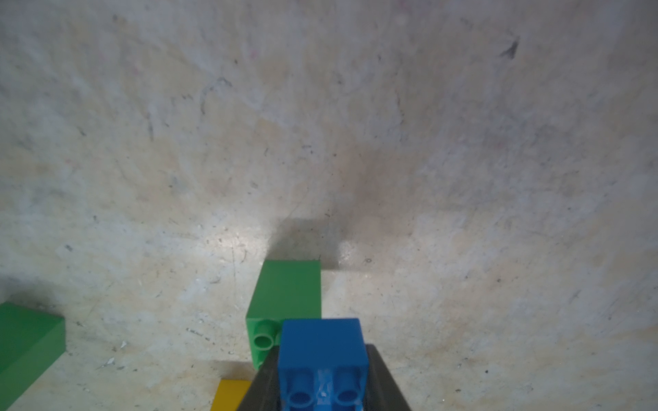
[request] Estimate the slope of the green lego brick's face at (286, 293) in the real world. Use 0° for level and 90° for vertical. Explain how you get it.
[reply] Normal (right, down, forward): [0.08, -0.89, -0.44]
Up: [0.03, 0.41, -0.91]
Result: 88°
